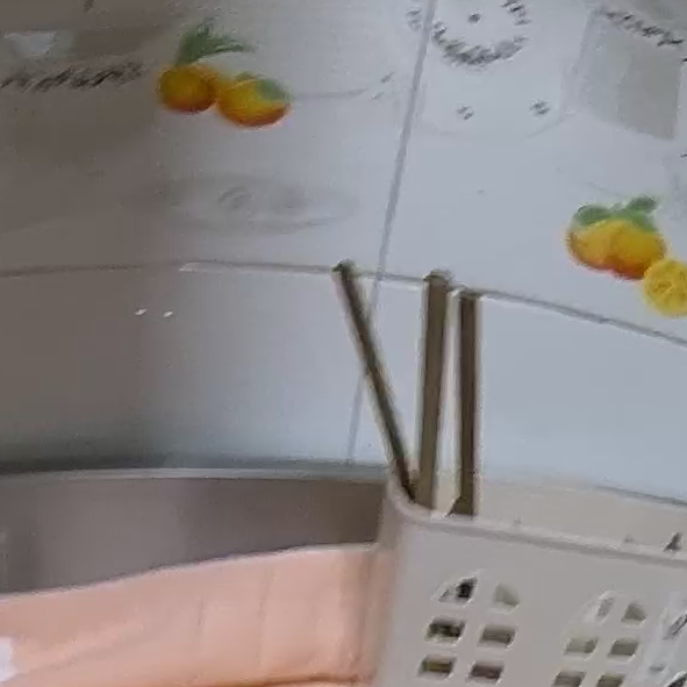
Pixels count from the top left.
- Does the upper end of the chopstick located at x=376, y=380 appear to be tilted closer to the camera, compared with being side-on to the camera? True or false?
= True.
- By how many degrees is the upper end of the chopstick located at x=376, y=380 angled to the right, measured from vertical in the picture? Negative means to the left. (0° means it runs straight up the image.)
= -16
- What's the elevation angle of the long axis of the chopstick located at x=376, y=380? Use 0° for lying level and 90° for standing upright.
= 66°.
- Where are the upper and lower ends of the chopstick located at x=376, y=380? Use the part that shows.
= x=342, y=262 and x=409, y=499
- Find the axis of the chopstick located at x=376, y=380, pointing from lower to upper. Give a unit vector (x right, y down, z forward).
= (-0.27, -0.95, -0.13)
